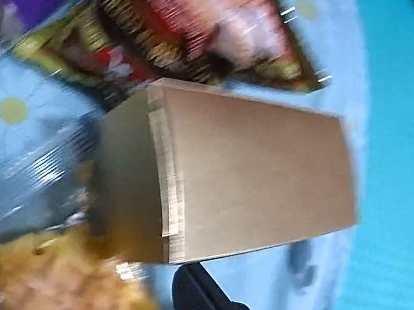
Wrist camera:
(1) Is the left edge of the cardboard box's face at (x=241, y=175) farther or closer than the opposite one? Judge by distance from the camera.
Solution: Closer.
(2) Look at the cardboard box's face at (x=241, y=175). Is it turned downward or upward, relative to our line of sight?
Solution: Up.
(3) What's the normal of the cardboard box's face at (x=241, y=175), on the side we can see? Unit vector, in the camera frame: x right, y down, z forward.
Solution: (0.65, -0.22, -0.73)
